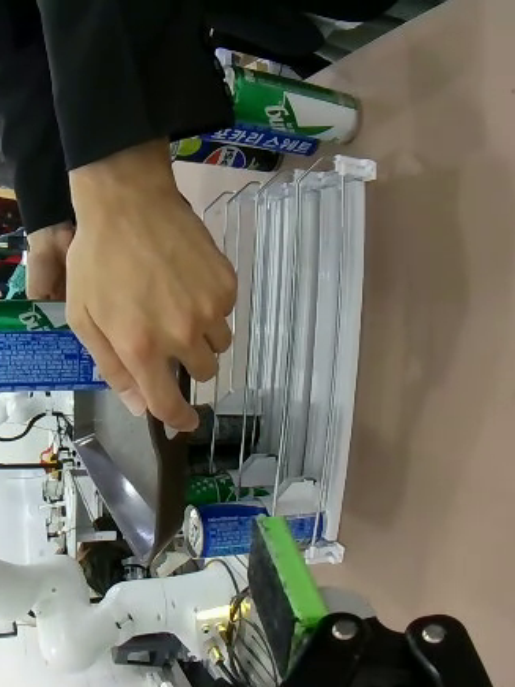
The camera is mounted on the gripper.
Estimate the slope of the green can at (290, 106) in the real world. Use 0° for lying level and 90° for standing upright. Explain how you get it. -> Ends: right (358, 124); left (221, 92)
Axis, left to right (right, down, forward): (0.91, 0.07, 0.40)
Up: (-0.89, -0.03, -0.46)
Result: 86 degrees.
